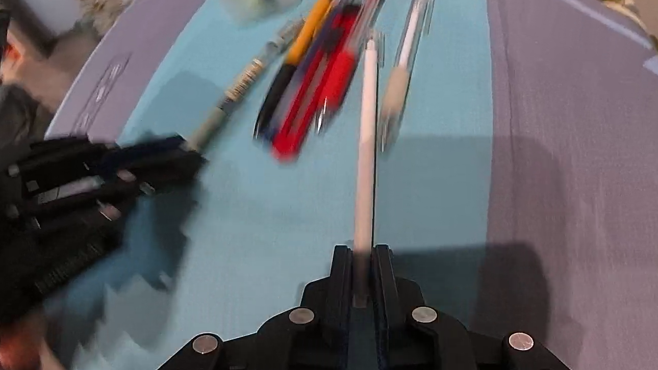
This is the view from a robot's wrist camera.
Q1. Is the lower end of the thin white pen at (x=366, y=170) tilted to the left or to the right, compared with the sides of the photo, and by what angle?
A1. 2 degrees left

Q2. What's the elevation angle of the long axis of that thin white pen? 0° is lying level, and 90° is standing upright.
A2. 1 degree

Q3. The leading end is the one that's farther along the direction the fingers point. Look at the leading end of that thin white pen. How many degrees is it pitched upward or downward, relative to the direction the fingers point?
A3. 52 degrees up

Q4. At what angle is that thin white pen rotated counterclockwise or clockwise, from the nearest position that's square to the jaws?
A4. 3 degrees CW

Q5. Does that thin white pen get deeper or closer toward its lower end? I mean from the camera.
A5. closer

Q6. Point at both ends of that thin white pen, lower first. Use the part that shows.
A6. (x=360, y=307) and (x=371, y=32)

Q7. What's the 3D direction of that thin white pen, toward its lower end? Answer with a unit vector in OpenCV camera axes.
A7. [-0.08, 0.93, -0.35]

